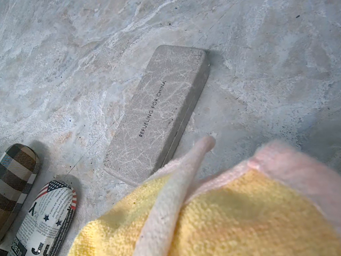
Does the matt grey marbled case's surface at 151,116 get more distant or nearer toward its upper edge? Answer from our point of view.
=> more distant
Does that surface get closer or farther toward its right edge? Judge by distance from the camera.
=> closer
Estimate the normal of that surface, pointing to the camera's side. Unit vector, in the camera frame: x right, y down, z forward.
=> [-0.21, -0.46, -0.86]
